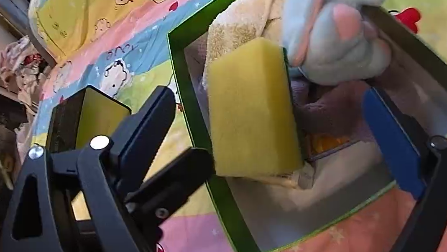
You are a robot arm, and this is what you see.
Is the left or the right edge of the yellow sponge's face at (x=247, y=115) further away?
The left edge.

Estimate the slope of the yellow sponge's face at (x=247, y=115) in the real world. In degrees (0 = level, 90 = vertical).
25 degrees.

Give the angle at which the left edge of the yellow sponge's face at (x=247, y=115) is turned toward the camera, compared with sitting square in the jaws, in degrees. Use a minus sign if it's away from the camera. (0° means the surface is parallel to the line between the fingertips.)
-38

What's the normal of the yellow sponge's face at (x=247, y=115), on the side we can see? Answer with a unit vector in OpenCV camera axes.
[-0.75, -0.01, -0.66]

